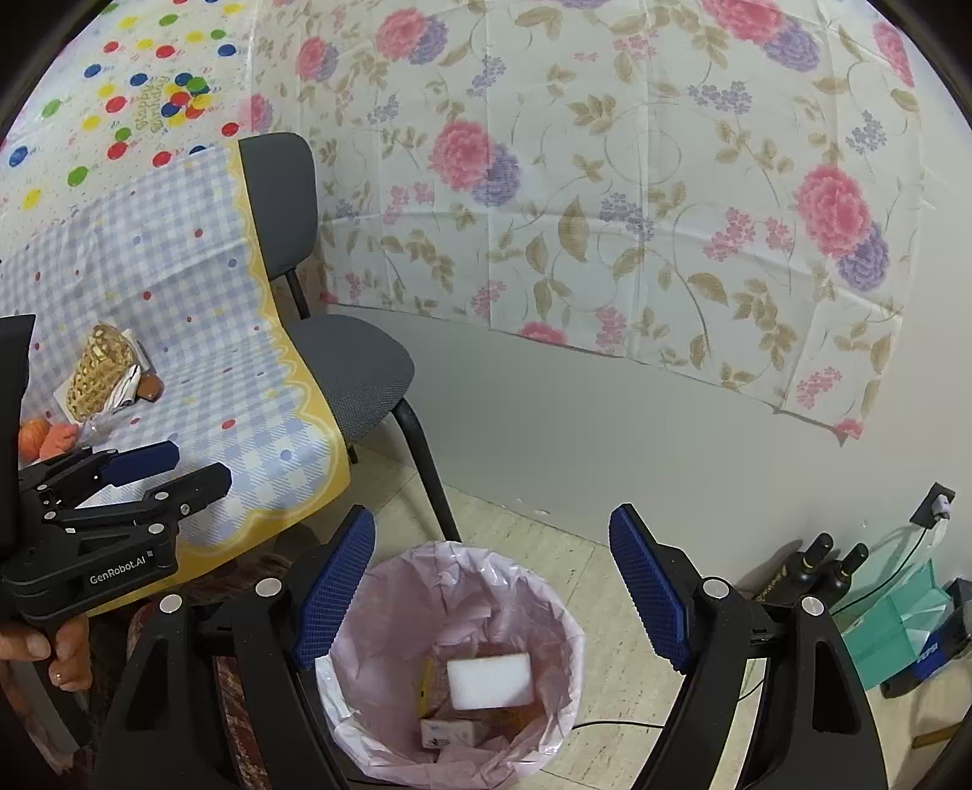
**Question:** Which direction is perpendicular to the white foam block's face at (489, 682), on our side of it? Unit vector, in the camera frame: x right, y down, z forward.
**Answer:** [-0.25, -0.69, -0.68]

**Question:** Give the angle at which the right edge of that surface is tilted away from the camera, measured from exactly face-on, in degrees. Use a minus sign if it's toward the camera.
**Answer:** -14

